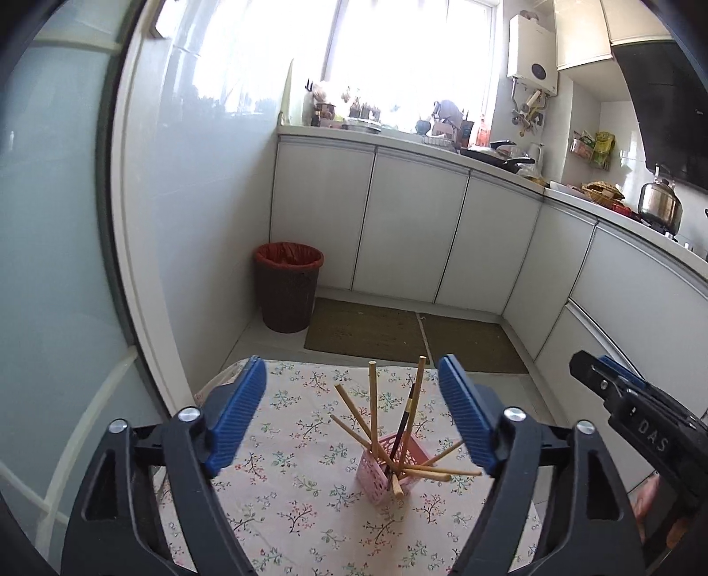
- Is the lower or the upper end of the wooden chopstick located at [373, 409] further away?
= Lower.
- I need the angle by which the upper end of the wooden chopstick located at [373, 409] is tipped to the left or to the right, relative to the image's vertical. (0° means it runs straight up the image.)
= Left by 1°.
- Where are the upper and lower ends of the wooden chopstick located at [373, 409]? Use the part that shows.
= [372, 360] and [374, 458]
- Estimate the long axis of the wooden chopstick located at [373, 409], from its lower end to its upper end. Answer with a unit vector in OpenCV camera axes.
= (-0.05, -0.98, -0.18)
